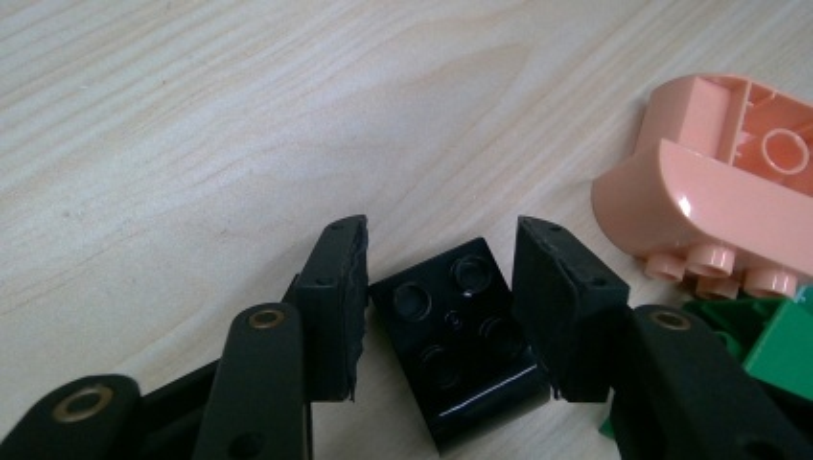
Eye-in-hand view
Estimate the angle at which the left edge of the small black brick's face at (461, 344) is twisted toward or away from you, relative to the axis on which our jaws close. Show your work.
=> Normal (right, down, forward): (0.06, -0.21, -0.98)
Line between the fingertips: (1.00, 0.01, 0.00)
Result: 3 degrees toward.
